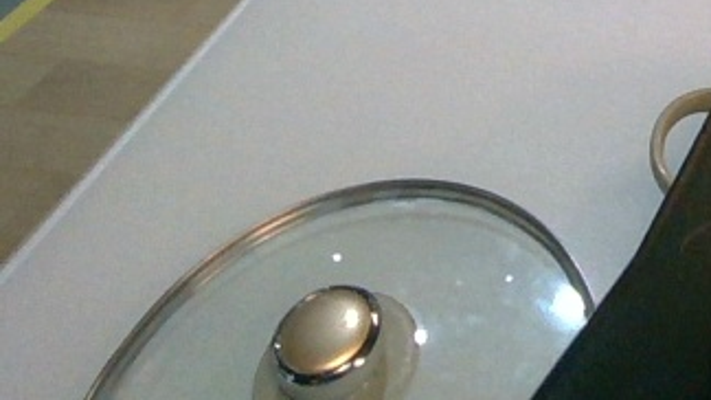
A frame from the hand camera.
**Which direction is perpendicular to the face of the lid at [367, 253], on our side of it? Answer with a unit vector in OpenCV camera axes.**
x=-0.24, y=-0.67, z=-0.70

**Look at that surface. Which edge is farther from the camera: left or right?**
left

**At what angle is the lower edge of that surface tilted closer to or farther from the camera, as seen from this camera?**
40° closer

